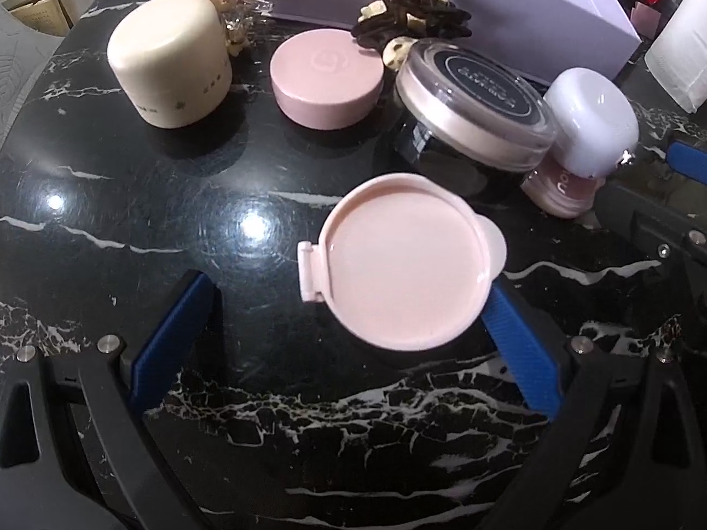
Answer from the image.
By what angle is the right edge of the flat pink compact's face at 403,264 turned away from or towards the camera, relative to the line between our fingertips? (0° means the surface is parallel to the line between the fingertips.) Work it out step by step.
Normal (right, down, forward): [0.06, -0.23, -0.97]
Line between the fingertips: [1.00, 0.00, 0.03]
Result: 2 deg away
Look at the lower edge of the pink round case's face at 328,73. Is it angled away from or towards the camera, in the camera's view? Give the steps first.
Normal (right, down, forward): [0.07, -0.19, -0.98]
Result: towards
